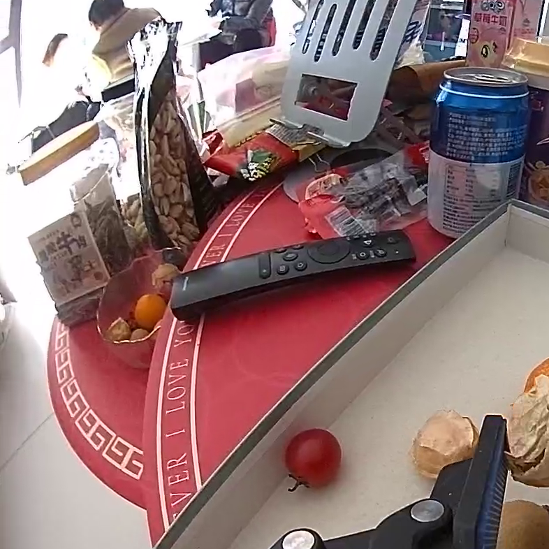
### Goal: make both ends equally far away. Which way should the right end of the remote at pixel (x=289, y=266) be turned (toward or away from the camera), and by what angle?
turn it 1 degree away from the camera

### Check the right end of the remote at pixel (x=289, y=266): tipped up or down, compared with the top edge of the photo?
up

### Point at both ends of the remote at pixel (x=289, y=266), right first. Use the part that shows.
(x=413, y=240) and (x=168, y=299)

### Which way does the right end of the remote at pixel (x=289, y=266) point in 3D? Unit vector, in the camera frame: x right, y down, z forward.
[0.98, -0.21, -0.05]

